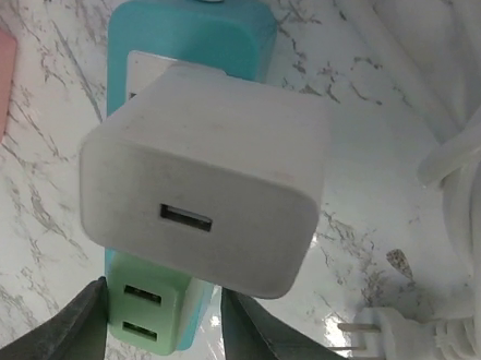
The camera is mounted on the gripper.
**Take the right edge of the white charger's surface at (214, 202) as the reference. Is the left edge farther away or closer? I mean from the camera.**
farther away

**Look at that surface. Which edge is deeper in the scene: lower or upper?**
the lower edge

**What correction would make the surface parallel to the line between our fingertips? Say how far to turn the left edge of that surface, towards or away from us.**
turn it 18 degrees towards us

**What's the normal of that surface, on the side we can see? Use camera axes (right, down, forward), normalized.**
(-0.17, 0.44, -0.88)

